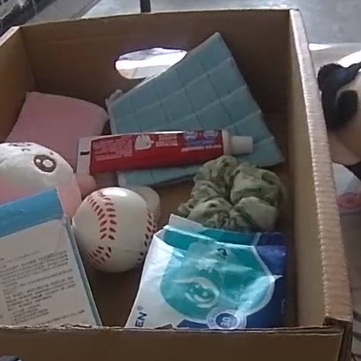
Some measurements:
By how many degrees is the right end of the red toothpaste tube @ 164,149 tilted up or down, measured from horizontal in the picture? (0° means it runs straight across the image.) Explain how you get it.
Ends: right 252,141; left 75,159
Result: up by 6 degrees
